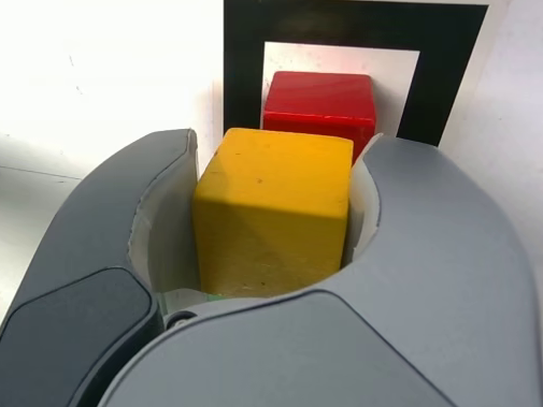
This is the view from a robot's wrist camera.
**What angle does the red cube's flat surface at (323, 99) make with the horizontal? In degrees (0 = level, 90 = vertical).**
88 degrees

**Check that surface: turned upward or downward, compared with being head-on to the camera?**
upward

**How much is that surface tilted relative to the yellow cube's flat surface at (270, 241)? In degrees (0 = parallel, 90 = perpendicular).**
83 degrees

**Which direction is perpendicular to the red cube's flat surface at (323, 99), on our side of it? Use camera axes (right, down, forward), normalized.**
x=0.02, y=-0.74, z=-0.67

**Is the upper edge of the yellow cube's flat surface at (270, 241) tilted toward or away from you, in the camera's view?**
toward me

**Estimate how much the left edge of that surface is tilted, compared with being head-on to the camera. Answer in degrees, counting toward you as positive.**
-14

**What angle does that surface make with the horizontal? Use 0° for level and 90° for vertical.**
5 degrees

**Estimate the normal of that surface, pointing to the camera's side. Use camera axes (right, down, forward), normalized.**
x=-0.18, y=0.56, z=-0.81

